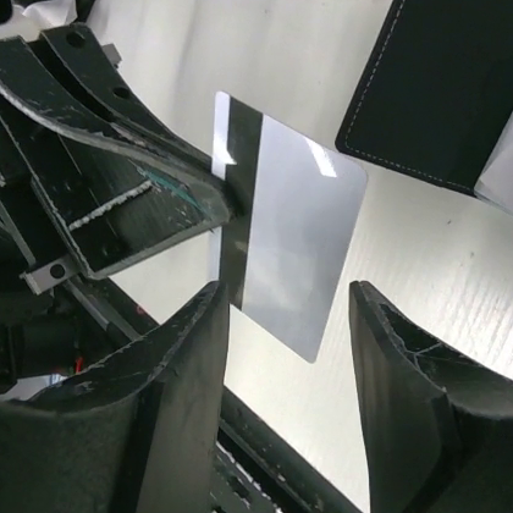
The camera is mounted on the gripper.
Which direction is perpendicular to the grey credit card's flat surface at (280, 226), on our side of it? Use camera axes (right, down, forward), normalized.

[-0.70, 0.42, -0.58]

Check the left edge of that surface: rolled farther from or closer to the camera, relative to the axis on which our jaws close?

farther

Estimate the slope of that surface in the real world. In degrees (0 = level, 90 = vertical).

26°

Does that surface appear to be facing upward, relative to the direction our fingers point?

yes

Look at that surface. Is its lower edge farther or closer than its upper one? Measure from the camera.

farther

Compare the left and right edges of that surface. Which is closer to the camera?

right

